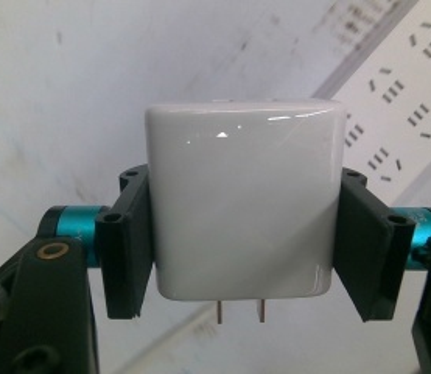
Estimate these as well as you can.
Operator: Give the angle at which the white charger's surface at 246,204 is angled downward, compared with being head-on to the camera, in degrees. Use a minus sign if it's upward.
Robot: 20
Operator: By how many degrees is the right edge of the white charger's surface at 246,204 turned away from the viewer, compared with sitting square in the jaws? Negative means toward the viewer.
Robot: 2
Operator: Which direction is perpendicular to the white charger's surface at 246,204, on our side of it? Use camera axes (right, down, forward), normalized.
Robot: x=0.05, y=0.28, z=-0.96
